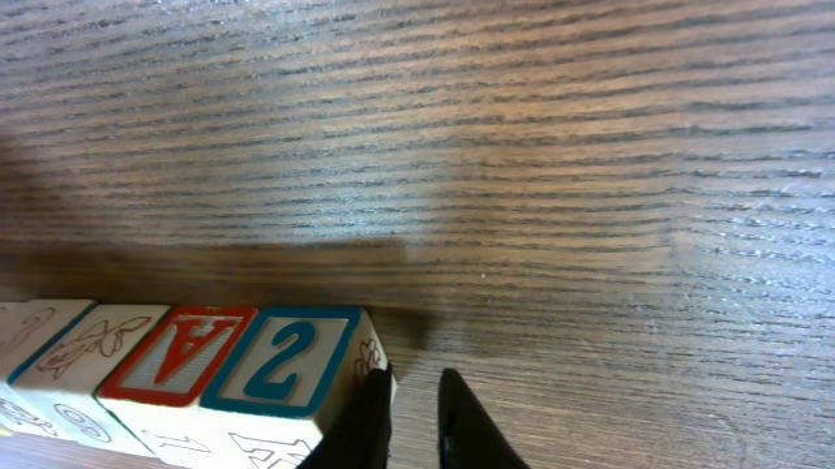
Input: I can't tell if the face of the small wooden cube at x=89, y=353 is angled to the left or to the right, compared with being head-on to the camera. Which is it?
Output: To the left
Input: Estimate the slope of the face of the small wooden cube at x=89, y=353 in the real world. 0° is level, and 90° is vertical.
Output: 87 degrees
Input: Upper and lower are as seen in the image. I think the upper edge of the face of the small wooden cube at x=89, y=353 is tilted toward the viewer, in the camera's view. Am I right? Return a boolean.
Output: False
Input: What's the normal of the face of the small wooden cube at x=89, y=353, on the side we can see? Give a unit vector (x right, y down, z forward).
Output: (-0.22, -0.77, -0.60)
